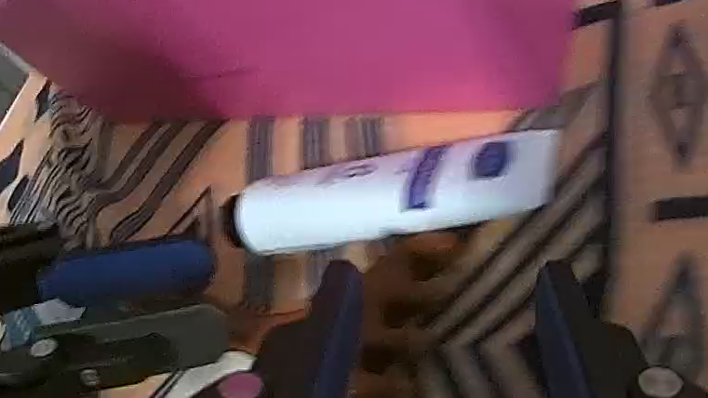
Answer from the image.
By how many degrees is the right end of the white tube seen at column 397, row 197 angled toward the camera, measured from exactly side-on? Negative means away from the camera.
26
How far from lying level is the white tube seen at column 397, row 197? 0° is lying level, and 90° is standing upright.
6°.
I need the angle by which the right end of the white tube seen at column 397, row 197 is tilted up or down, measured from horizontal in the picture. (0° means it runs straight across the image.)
11° up.
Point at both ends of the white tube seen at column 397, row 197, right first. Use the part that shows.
column 566, row 163 and column 228, row 228
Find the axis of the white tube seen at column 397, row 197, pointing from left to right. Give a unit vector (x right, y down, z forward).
x=0.87, y=-0.17, z=-0.47
